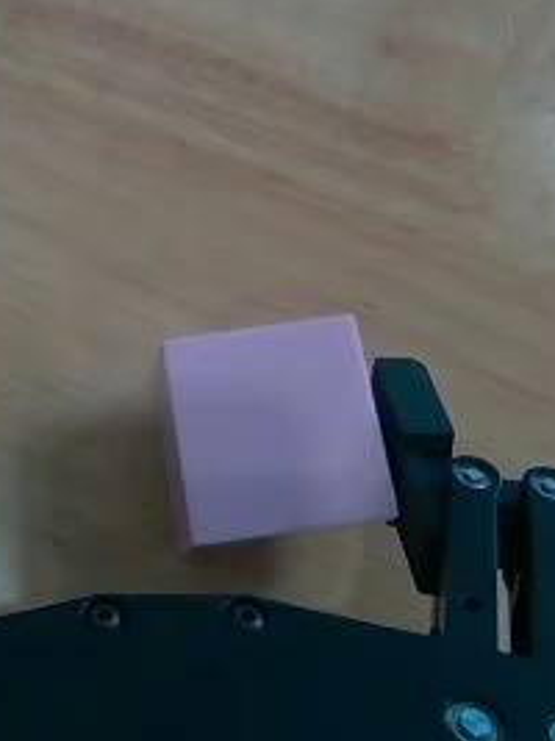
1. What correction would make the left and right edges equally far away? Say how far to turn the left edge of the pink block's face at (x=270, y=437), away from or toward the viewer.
Turn it 4 degrees away from the viewer
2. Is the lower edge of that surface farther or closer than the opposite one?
Closer
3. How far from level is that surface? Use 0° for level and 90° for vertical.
6 degrees
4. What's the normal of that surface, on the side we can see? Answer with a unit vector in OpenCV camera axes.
x=0.08, y=-0.26, z=-0.96
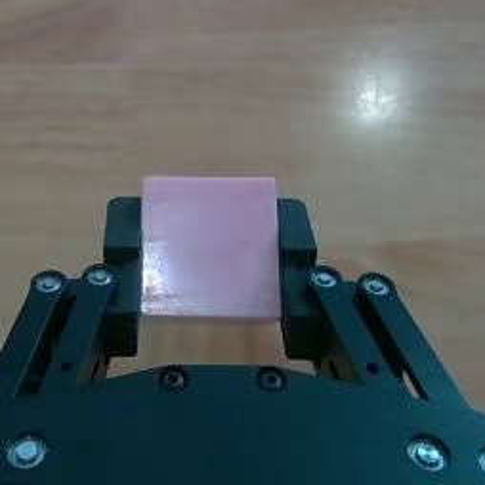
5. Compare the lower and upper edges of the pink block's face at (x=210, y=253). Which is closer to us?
The lower edge
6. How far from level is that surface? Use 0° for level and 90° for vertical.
3 degrees
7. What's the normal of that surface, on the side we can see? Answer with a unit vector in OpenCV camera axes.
x=0.04, y=-0.37, z=-0.93
